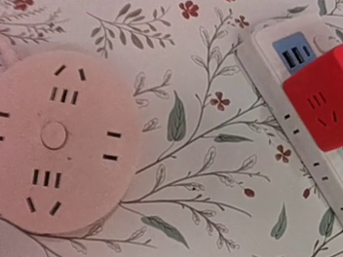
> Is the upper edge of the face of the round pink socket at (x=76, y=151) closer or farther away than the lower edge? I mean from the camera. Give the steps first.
Normal (right, down, forward): x=0.24, y=-0.27, z=-0.93
Result: farther away
